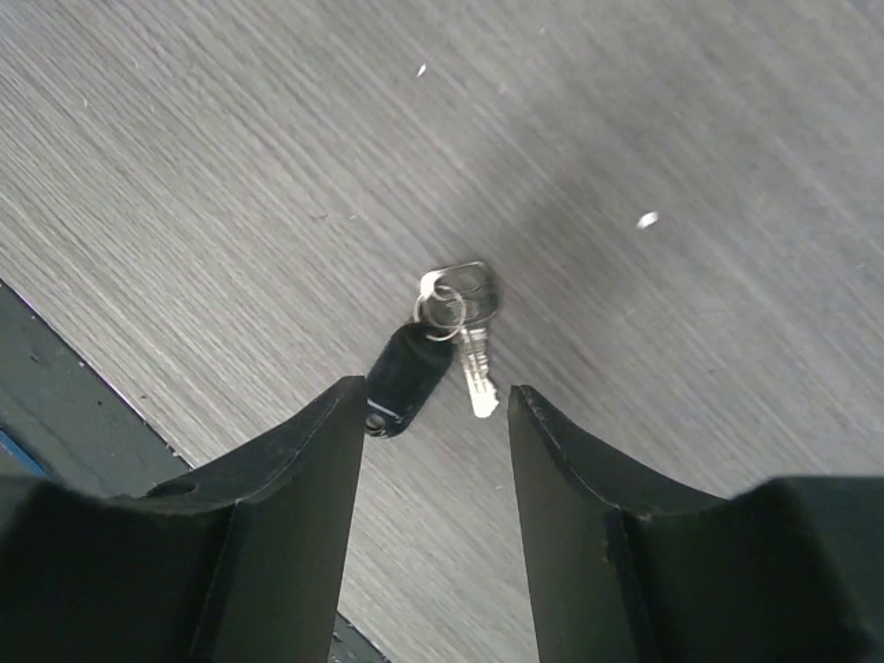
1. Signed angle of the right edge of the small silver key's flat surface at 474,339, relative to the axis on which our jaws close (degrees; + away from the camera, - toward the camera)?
-9
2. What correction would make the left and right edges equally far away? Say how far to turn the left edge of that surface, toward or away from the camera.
Turn it 6° toward the camera
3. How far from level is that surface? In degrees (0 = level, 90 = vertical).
3°
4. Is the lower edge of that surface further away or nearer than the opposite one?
Further away
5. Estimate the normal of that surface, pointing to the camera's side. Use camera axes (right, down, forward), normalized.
[-0.16, 0.27, -0.95]
